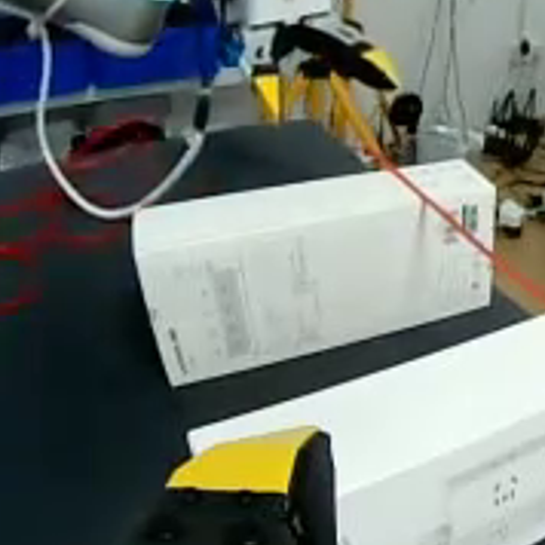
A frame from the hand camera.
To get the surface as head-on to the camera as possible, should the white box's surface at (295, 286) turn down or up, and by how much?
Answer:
turn it 32 degrees up
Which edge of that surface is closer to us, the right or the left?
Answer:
left
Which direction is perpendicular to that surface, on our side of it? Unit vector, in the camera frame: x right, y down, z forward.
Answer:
[0.21, 0.49, -0.84]
